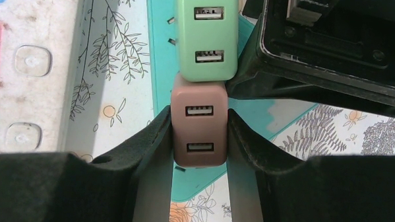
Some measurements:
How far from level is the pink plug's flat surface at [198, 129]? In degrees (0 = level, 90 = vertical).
17 degrees.
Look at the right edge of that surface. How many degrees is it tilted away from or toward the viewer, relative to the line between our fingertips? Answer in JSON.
{"direction": "away", "degrees": 3}
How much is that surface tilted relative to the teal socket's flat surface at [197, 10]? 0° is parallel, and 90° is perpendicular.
5 degrees.
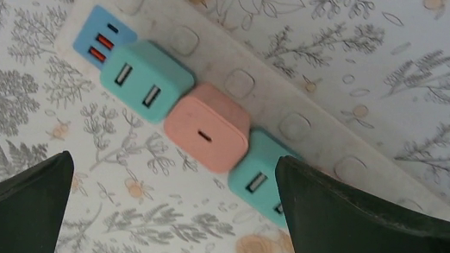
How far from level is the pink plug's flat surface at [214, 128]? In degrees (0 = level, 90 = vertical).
1 degree.
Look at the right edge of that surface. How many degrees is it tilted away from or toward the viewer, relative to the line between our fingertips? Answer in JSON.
{"direction": "toward", "degrees": 13}
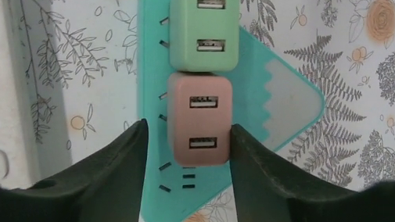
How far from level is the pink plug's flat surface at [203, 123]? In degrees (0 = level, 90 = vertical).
14 degrees.
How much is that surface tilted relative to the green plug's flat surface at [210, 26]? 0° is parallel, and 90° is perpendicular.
4 degrees.
